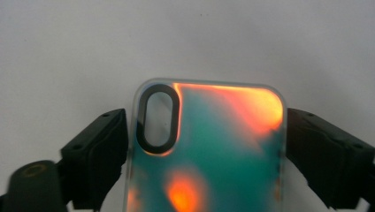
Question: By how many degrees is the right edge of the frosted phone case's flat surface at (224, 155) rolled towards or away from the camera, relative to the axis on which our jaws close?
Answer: towards the camera by 2°

